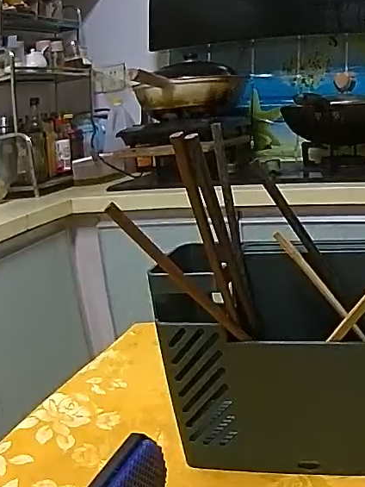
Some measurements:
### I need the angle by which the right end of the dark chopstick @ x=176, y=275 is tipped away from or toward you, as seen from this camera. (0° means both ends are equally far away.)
16° away

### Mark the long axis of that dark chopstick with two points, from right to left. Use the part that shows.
x=247, y=343 and x=108, y=205

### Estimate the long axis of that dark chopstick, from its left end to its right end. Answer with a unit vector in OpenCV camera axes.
x=0.68, y=0.69, z=0.23

